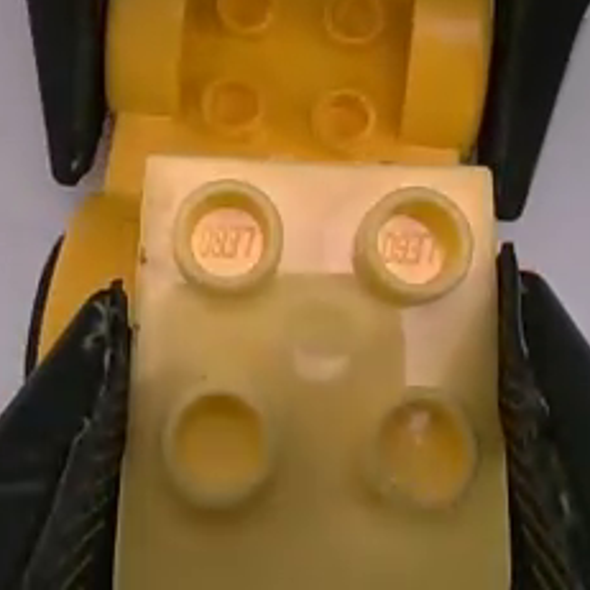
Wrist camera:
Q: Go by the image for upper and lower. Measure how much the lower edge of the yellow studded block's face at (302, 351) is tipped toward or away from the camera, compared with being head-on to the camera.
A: toward by 2 degrees
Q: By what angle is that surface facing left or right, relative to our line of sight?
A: right by 1 degree
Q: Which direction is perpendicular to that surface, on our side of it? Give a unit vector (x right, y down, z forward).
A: (0.00, -0.08, -1.00)
